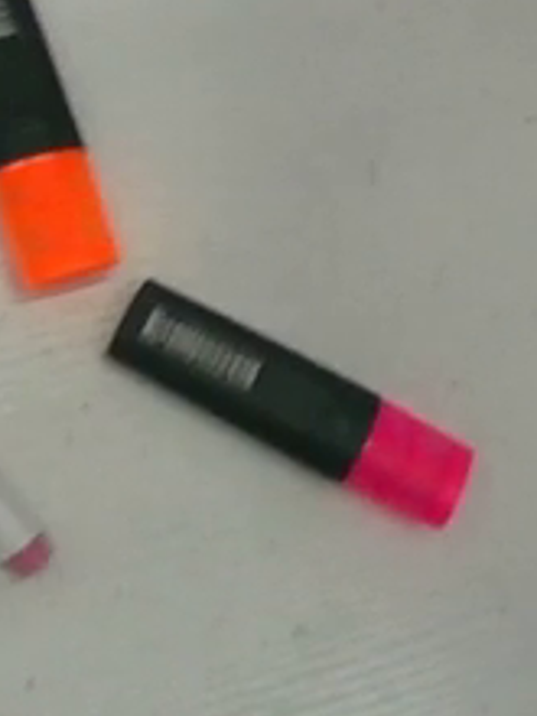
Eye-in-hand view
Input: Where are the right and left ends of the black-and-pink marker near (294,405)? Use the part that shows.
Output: (462,497) and (126,312)
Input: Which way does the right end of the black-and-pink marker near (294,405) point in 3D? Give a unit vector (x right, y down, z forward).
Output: (0.86, 0.48, 0.14)
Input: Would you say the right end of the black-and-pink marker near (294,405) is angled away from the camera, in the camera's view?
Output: yes
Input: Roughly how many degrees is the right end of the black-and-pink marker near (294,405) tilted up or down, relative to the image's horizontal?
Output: 29 degrees down
